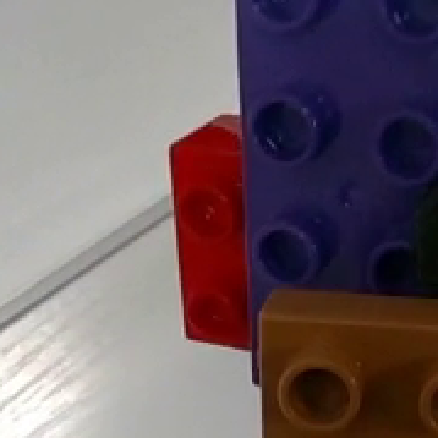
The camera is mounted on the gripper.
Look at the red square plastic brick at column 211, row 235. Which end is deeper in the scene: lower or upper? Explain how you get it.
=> Ends: upper column 205, row 115; lower column 218, row 349
Axis, lower to upper (right, down, forward): (-0.03, -0.96, -0.29)
Result: Lower.
